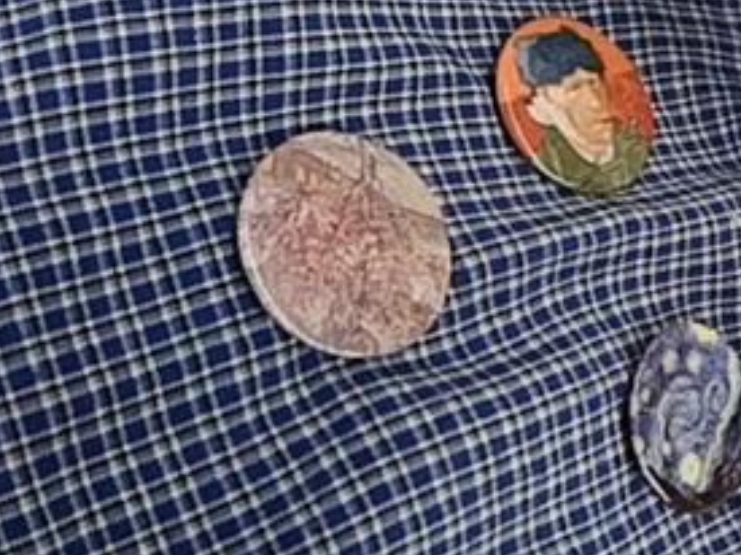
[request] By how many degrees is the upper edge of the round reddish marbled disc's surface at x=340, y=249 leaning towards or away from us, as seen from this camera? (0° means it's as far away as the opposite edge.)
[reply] away by 17°
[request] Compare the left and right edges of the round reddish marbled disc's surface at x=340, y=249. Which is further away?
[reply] right
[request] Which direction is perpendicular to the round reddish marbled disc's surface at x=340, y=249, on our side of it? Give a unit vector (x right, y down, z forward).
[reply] (0.45, -0.23, -0.86)
